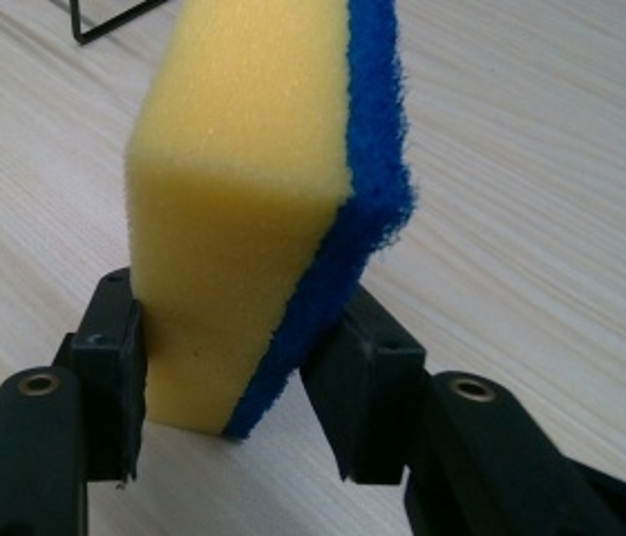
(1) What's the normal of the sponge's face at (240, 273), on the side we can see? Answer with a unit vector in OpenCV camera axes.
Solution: [-0.02, 0.76, -0.65]
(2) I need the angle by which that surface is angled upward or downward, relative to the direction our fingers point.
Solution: Down by 33°.
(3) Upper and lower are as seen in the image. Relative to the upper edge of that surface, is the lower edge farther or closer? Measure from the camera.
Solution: Farther.
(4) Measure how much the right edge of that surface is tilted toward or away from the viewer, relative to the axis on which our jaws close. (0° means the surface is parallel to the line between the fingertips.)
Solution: Toward by 11°.
